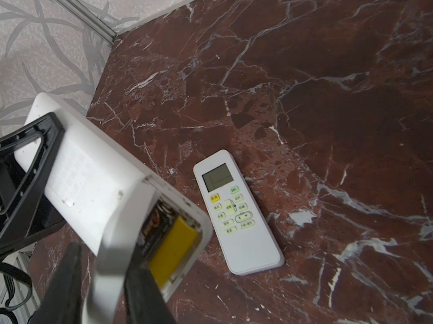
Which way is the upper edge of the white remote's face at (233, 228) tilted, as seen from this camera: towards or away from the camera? Away
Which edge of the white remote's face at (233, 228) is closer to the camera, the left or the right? The right edge
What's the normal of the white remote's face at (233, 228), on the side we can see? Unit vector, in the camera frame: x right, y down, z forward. (-0.47, -0.31, -0.83)
